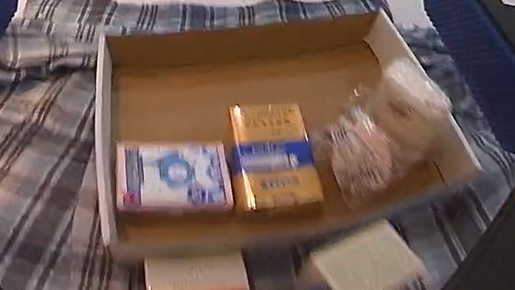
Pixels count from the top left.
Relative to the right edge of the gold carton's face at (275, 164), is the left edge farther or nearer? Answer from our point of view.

Nearer

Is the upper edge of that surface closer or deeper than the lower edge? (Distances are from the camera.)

Deeper

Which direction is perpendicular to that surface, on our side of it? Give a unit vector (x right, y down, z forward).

[0.13, -0.51, -0.85]

